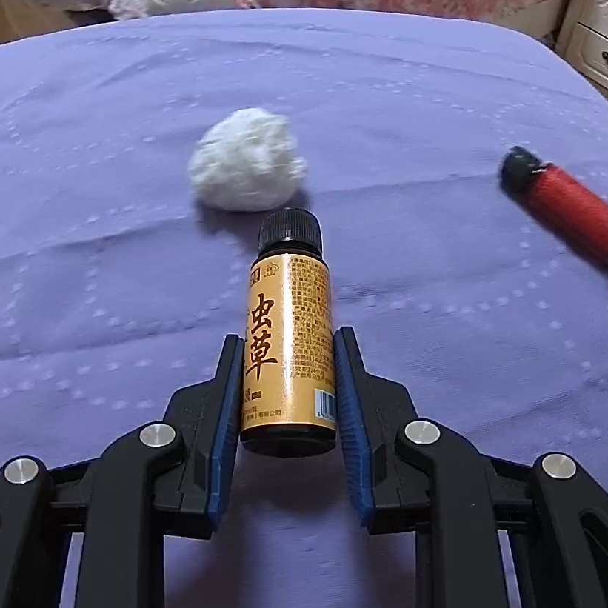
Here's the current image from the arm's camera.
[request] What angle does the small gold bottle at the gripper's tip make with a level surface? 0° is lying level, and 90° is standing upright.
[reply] 1°
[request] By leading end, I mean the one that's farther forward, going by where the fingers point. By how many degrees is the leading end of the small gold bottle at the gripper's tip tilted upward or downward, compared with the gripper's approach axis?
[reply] 33° up
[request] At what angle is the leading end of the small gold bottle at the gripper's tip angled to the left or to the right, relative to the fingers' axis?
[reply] 2° right
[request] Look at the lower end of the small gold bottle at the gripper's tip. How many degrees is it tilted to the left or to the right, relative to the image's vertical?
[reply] 2° left
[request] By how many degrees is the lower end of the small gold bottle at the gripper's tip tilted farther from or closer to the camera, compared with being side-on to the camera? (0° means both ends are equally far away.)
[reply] 32° closer
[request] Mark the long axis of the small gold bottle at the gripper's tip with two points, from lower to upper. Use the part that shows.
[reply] column 283, row 457 and column 292, row 207
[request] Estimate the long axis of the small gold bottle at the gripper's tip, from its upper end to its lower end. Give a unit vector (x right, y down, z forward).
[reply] (-0.01, 0.84, -0.55)
